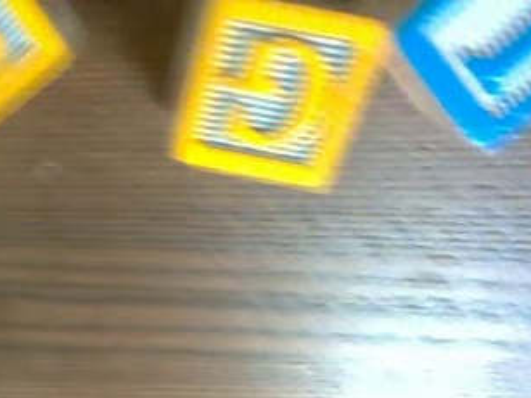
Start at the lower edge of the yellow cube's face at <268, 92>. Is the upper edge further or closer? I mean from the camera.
Closer.
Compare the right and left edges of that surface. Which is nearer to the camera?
The left edge.
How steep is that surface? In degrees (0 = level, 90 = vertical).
1 degree.
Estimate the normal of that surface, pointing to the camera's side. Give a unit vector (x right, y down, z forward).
[0.20, 0.39, -0.90]
